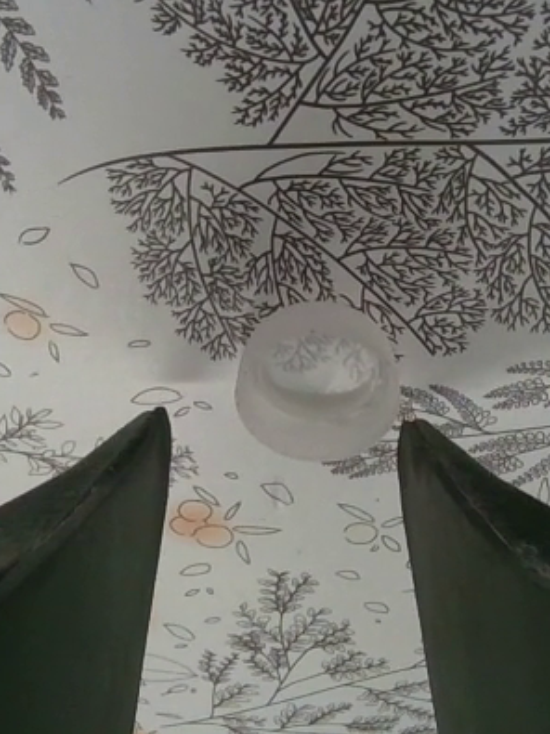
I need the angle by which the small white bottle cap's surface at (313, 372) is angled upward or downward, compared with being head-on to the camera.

30° down

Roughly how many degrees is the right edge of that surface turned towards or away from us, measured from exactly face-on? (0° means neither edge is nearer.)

2° towards

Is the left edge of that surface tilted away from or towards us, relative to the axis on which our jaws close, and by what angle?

3° away

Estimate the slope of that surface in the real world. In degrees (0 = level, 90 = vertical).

6°

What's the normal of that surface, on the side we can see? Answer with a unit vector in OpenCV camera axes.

x=-0.07, y=0.50, z=-0.86

